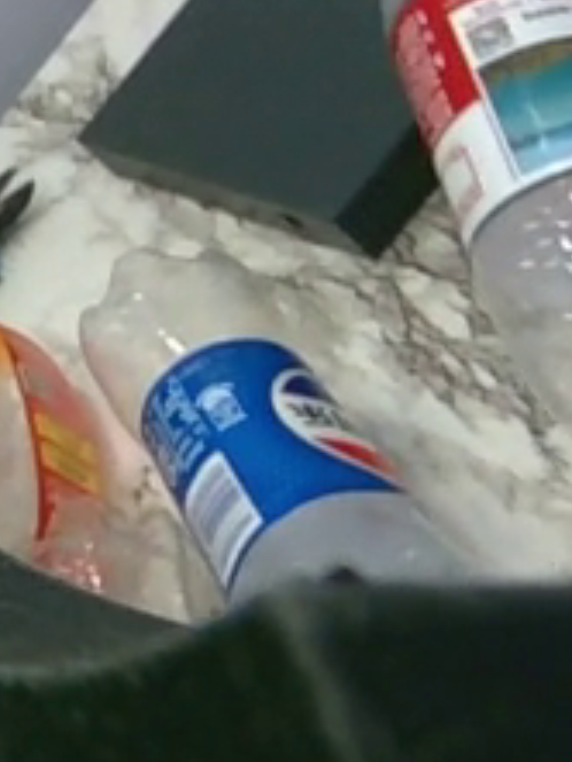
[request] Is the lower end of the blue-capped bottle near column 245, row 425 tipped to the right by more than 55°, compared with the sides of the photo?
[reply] nope
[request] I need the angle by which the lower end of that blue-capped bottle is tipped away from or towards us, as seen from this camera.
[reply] 44° towards us
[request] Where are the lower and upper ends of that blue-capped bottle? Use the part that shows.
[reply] column 367, row 619 and column 134, row 250
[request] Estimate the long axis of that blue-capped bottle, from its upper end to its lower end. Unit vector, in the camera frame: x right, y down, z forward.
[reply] x=0.37, y=0.61, z=-0.70
